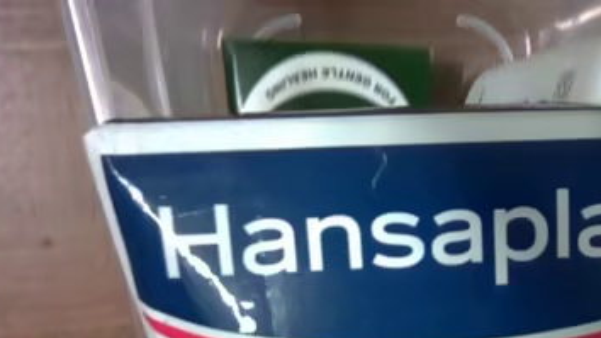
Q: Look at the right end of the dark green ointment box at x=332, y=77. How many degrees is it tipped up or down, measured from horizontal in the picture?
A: Down by 1 degree
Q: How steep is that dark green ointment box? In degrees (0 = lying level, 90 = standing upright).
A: 3 degrees
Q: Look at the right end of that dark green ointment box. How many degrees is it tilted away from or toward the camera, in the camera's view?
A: Toward by 1 degree
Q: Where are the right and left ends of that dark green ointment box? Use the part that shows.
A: x=430, y=79 and x=227, y=75
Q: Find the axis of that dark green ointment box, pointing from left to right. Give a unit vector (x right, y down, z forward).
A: [1.00, -0.04, -0.08]
